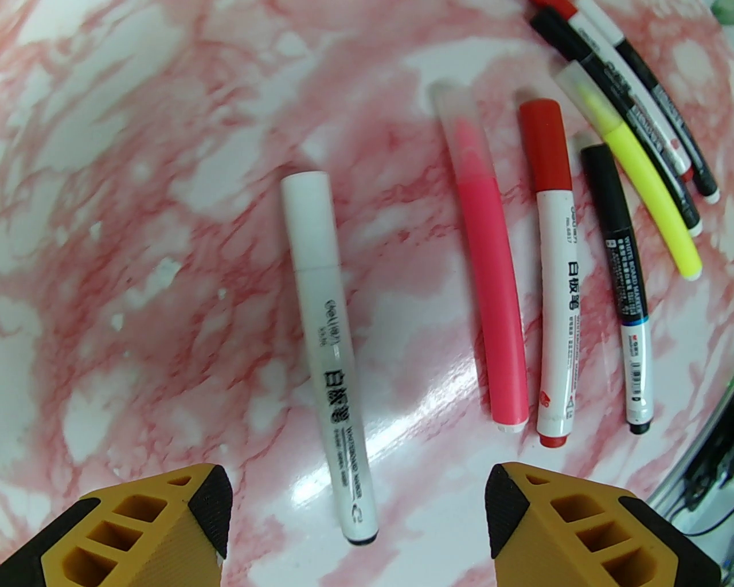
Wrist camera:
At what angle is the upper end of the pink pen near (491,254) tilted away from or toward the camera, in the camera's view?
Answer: toward by 5 degrees
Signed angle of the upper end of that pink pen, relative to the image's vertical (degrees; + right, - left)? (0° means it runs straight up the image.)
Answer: -10
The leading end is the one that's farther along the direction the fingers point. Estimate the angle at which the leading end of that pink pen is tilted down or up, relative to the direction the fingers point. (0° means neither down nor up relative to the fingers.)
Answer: up by 68 degrees
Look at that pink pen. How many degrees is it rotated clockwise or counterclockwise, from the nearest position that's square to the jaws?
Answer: counterclockwise by 13 degrees
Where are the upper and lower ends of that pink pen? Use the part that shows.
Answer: (447,81) and (512,432)
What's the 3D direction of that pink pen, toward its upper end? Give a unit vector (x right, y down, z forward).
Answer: [-0.20, -0.97, -0.10]
